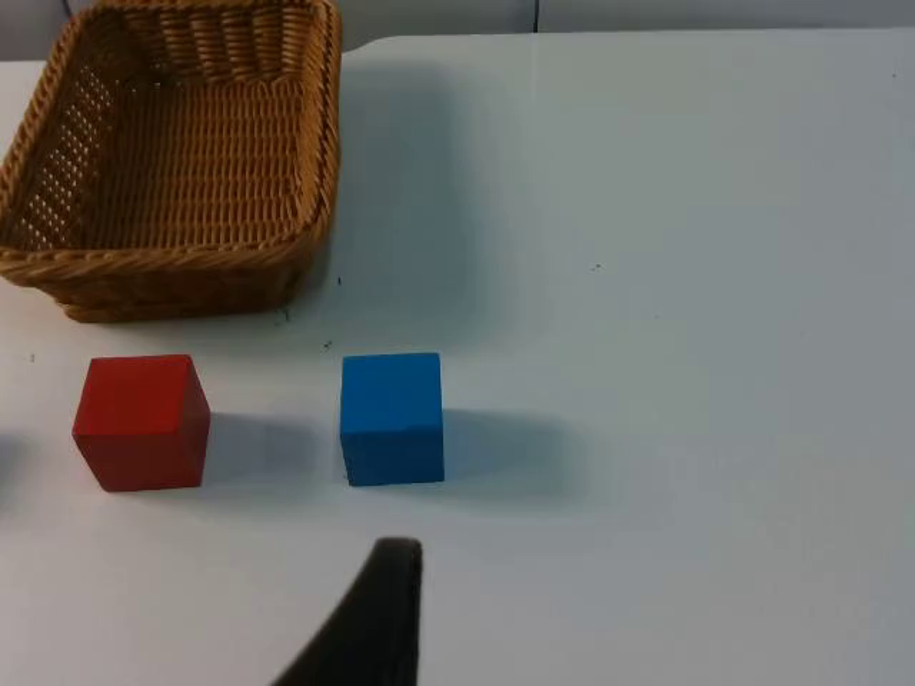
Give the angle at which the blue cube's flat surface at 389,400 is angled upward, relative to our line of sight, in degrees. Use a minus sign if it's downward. 38
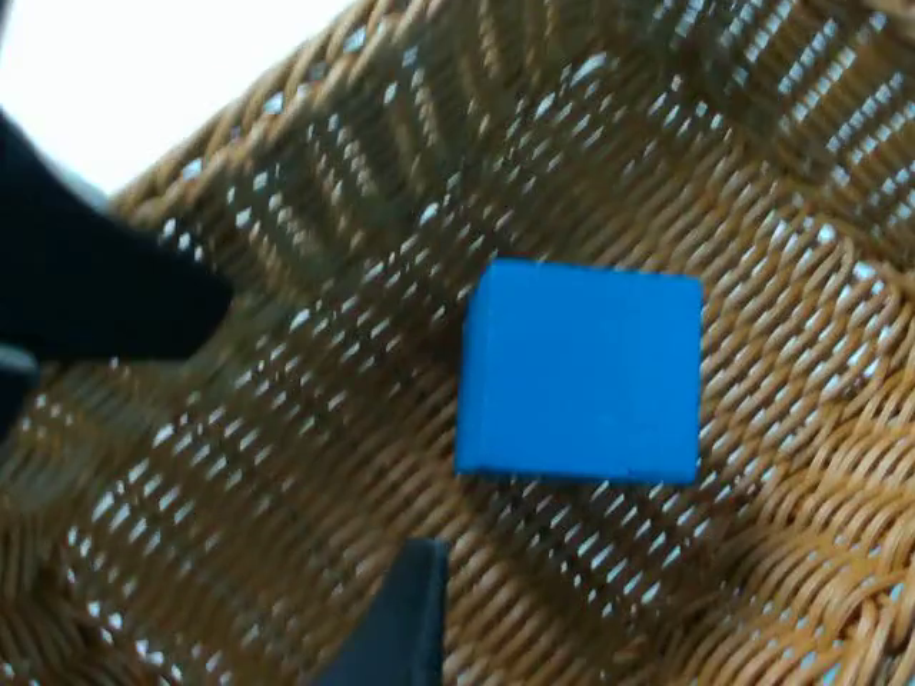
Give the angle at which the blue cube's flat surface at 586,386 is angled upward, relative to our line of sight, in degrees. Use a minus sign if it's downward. 19
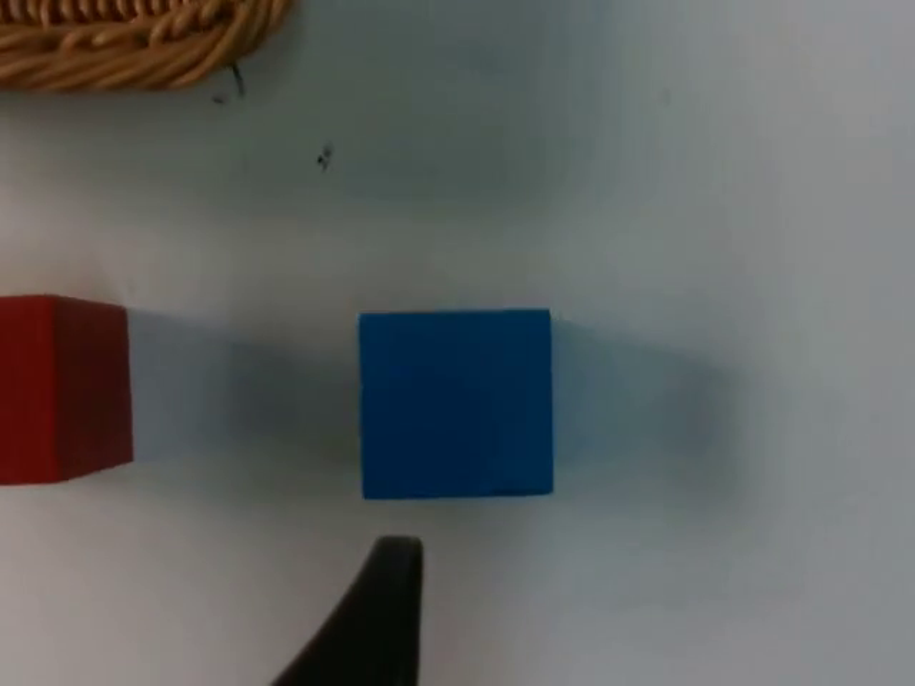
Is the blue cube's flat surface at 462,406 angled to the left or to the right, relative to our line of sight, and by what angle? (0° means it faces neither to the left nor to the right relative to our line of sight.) To the left by 1 degree
